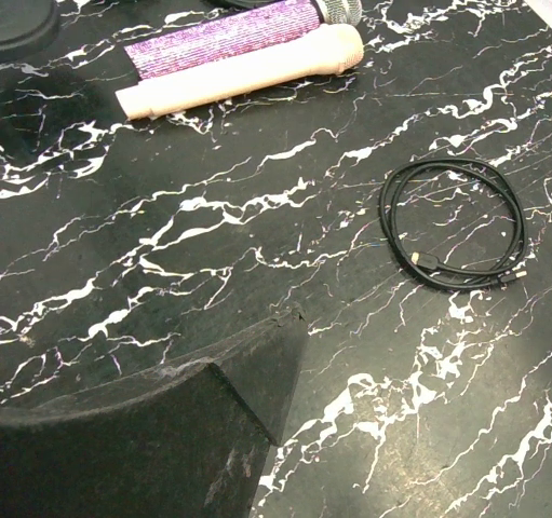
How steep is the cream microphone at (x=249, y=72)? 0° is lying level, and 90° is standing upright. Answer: 5°
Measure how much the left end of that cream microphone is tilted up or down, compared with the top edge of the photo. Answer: down by 16°
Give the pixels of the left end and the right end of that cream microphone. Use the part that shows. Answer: (x=122, y=108) and (x=362, y=40)
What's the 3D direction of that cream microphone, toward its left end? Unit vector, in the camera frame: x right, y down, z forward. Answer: [-0.91, 0.42, -0.04]
